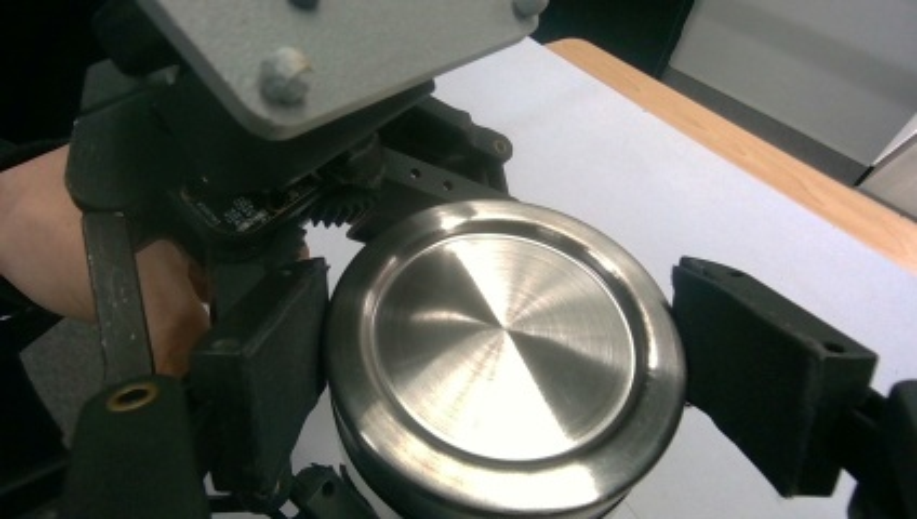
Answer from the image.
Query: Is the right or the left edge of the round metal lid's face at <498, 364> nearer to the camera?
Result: the left edge
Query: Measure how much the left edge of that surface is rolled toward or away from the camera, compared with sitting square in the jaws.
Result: toward the camera by 4°
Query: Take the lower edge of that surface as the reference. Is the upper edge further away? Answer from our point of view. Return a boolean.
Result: true
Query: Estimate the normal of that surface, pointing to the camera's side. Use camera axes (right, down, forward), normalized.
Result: [0.09, -0.58, -0.81]
